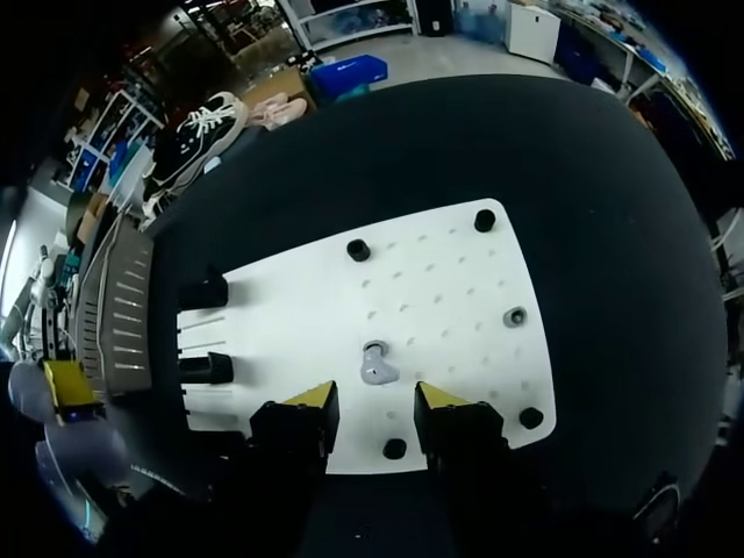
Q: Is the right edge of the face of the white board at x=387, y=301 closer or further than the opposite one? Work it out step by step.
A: Normal (right, down, forward): [-0.23, -0.27, -0.93]
Result: closer
